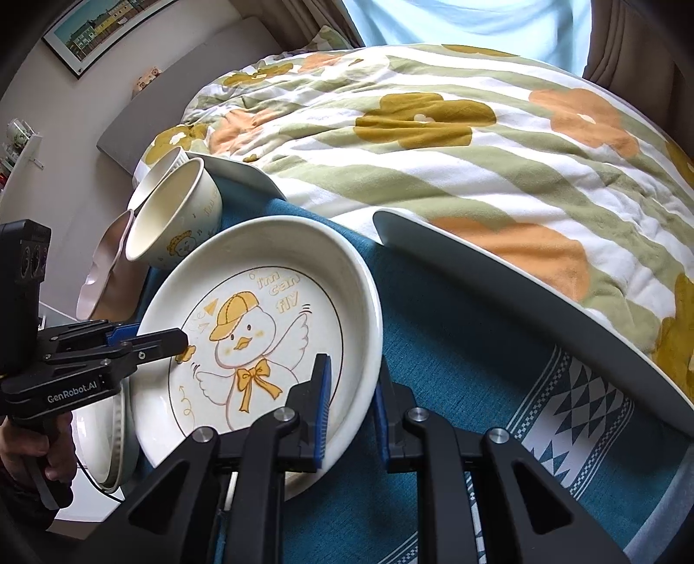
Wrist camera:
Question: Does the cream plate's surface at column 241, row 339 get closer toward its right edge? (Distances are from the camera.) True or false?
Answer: true

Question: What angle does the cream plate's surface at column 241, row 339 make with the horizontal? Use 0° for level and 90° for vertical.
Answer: 7°

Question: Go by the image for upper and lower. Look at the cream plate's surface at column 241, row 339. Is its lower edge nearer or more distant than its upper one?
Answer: nearer

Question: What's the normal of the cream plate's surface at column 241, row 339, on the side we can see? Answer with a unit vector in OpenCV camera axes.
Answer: [-0.27, -0.49, -0.83]

